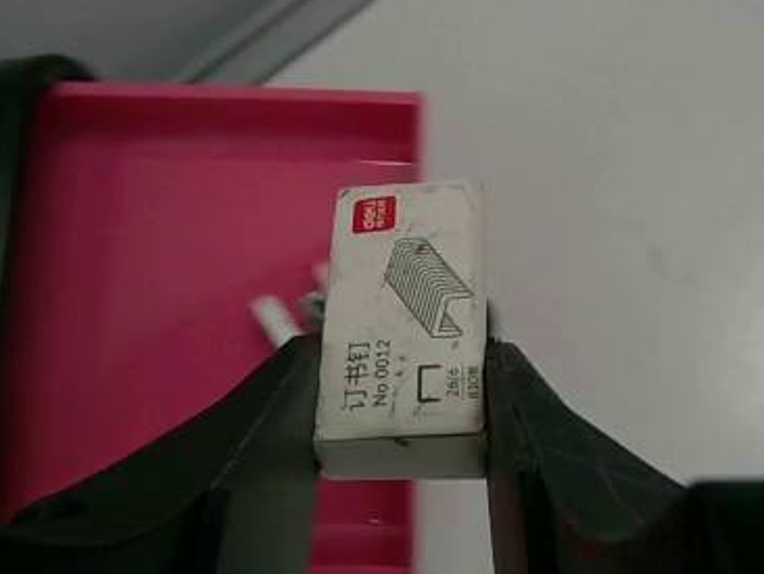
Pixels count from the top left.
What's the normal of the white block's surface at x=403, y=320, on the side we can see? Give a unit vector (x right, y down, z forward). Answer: x=-0.33, y=-0.48, z=-0.81
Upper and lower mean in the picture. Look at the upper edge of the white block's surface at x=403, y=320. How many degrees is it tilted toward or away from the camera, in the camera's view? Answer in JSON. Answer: {"direction": "away", "degrees": 28}
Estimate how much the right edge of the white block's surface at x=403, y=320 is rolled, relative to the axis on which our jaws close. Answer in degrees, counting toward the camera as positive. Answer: 16
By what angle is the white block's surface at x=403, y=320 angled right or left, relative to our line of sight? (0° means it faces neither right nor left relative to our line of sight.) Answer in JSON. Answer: {"direction": "left", "degrees": 20}
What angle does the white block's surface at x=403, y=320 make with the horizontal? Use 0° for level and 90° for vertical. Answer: 17 degrees
